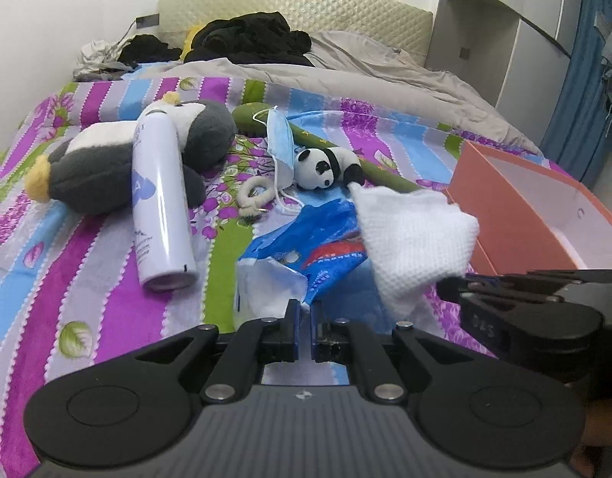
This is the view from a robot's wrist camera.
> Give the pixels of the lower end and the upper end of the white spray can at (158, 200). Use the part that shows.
(169, 290) and (158, 110)
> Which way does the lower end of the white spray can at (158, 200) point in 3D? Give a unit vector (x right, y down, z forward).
[0.30, 0.89, -0.33]
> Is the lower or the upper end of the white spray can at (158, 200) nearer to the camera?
Lower
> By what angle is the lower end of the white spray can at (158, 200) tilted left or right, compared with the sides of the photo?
Right by 4°
